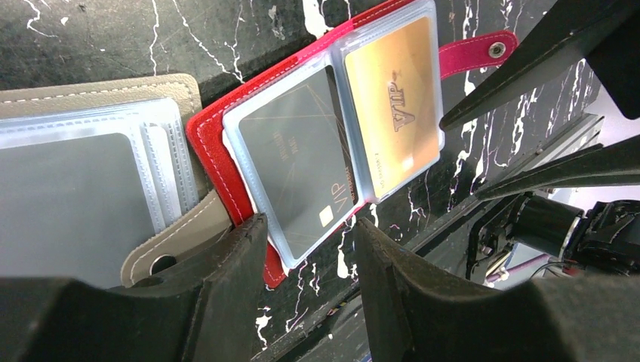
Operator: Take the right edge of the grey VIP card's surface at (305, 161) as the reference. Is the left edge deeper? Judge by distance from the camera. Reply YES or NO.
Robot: NO
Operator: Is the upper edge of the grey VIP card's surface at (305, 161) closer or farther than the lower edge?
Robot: closer
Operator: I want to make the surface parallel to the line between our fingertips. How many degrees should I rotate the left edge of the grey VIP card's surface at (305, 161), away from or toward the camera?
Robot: turn it away from the camera by 45°
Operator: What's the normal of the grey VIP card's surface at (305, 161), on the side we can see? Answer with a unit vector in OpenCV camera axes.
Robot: x=0.72, y=0.32, z=-0.62
